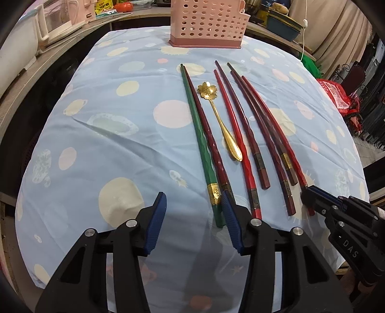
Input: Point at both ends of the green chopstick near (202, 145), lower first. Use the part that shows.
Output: (221, 227) and (180, 64)
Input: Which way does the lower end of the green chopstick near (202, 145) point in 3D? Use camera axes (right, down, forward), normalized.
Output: (0.18, 0.89, -0.42)
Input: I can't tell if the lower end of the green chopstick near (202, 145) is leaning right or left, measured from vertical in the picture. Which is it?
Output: right
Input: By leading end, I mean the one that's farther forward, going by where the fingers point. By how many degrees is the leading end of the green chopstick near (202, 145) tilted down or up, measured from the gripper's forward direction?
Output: up by 49°
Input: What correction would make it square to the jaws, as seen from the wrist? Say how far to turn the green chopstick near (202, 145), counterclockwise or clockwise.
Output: turn it clockwise by 14°
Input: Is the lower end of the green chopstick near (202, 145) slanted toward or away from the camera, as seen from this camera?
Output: toward
